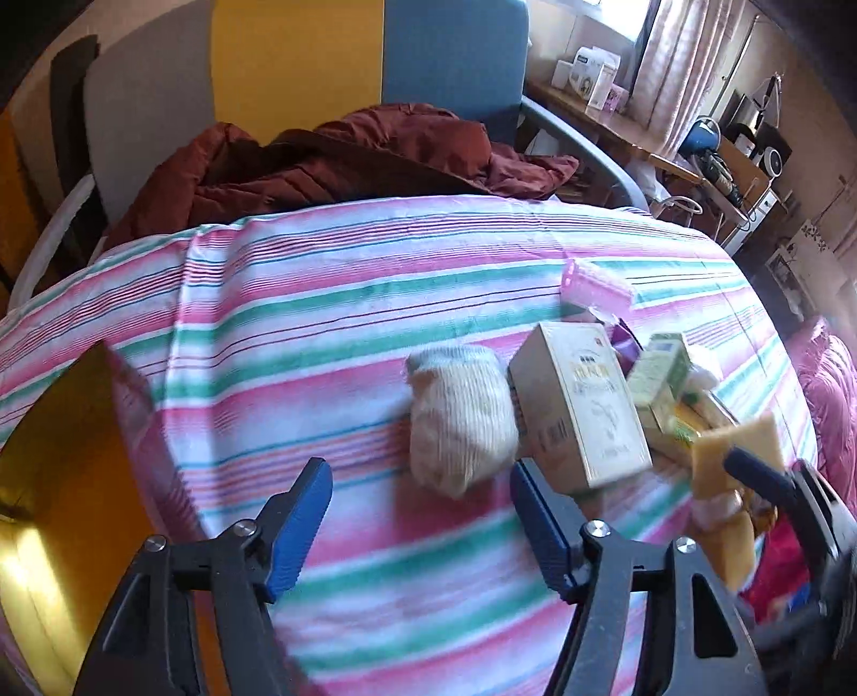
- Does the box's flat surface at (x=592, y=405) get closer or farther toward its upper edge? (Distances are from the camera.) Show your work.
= Normal (right, down, forward): x=0.13, y=-0.51, z=-0.85
Result: farther
